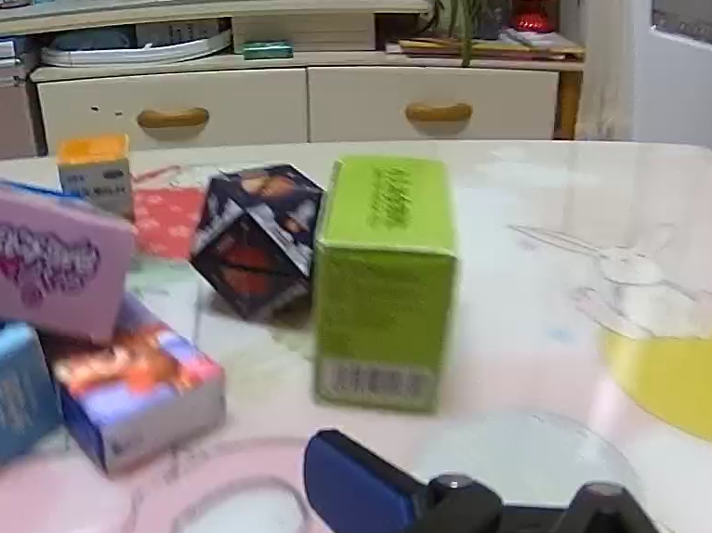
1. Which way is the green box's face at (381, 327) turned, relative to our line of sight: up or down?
down
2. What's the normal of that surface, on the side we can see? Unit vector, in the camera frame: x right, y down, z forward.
x=-0.07, y=0.46, z=-0.88
